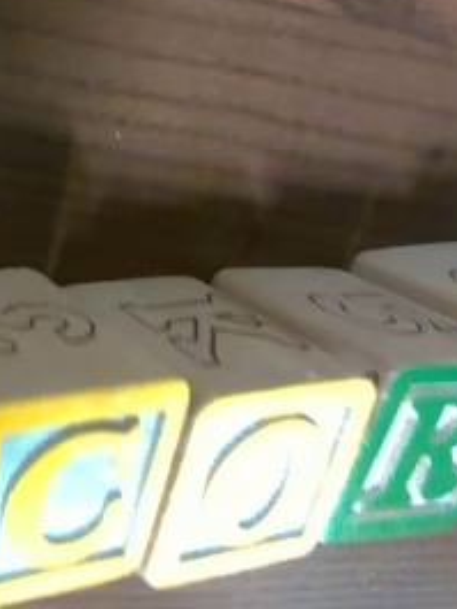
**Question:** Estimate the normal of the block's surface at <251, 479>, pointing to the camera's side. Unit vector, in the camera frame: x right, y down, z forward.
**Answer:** (0.69, 0.43, -0.58)

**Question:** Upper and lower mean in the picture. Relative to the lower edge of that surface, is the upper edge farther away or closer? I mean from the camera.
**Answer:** closer

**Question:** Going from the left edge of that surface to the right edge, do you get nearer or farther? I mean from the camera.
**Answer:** farther

